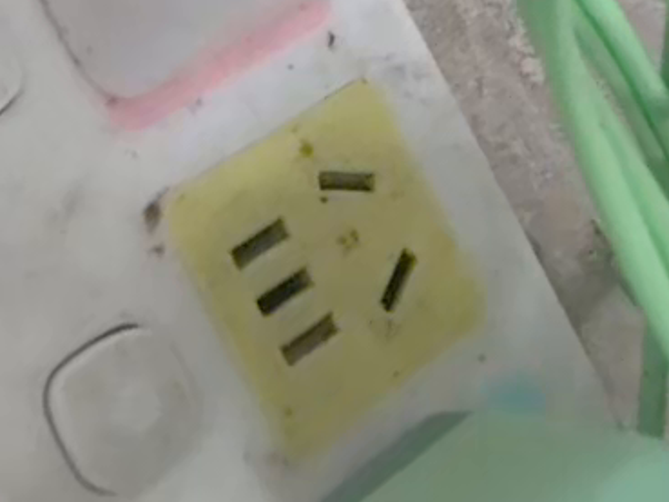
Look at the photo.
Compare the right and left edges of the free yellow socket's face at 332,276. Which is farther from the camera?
The right edge.
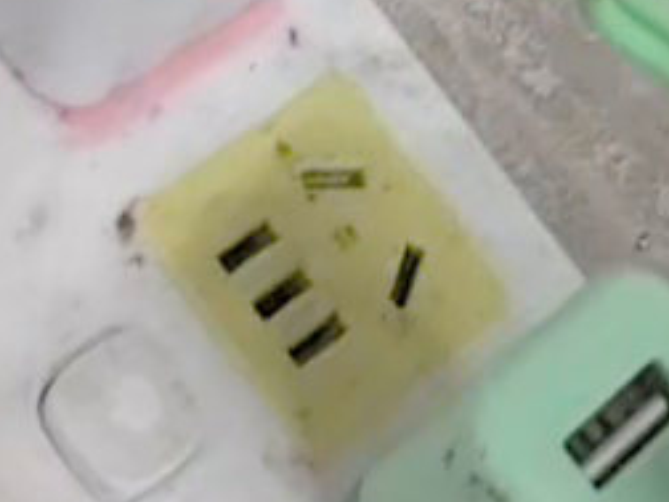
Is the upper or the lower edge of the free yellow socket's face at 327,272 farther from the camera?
The upper edge.
